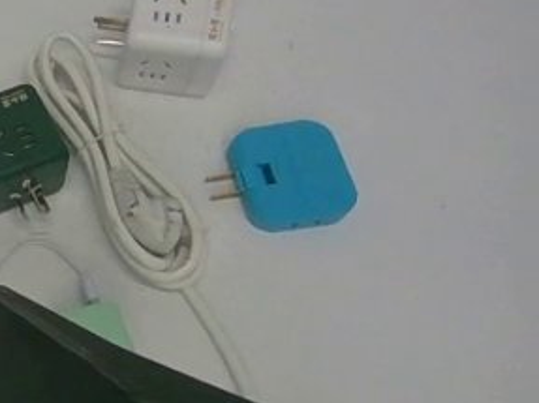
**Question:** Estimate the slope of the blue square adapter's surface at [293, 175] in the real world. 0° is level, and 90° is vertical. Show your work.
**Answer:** Normal (right, down, forward): [0.20, -0.38, -0.90]
Up: [0.27, -0.40, -0.88]
Result: 4 deg.

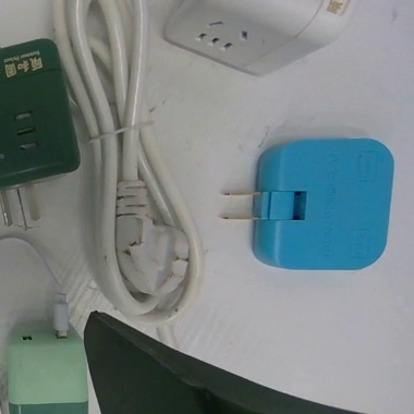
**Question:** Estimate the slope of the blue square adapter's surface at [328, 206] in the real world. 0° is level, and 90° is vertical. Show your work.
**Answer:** Normal (right, down, forward): [0.34, 0.00, -0.94]
Up: [0.41, 0.00, -0.91]
Result: 4 deg.

